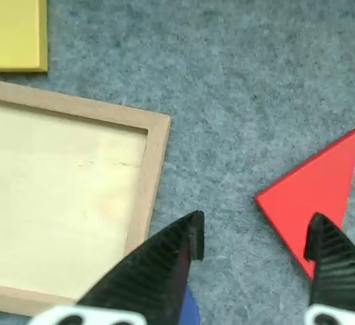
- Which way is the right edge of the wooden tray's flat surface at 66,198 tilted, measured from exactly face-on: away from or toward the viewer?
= toward the viewer
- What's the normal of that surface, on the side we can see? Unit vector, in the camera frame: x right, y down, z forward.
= [-0.12, 0.05, -0.99]
